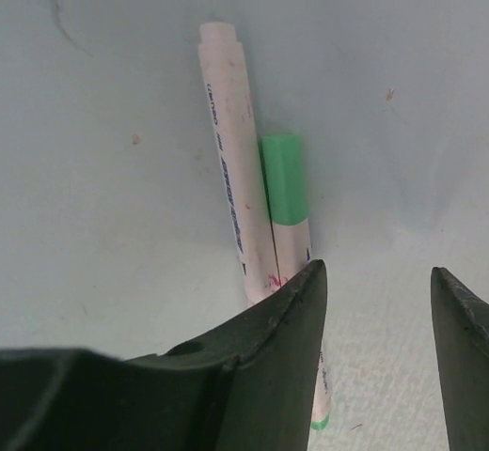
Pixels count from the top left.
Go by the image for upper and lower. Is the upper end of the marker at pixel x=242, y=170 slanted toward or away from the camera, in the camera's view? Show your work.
Ends: upper x=215, y=22; lower x=266, y=301
Axis, lower to upper (right, down, forward): (-0.17, -0.94, -0.31)
Result: Toward.

